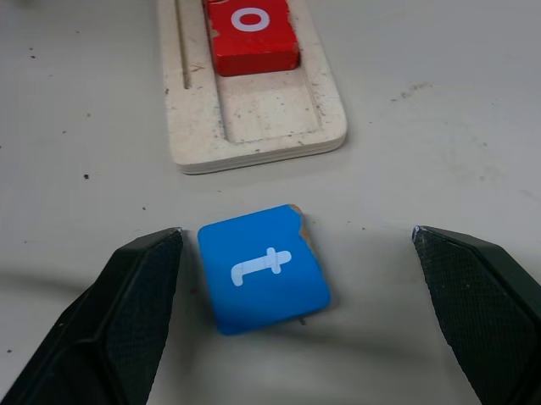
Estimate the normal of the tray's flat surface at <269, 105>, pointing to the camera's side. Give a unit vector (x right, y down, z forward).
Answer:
(0.08, -0.43, -0.90)
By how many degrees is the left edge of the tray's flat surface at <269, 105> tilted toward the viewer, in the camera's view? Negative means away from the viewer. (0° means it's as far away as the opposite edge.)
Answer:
6
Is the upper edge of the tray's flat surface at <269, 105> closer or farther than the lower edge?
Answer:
Farther.
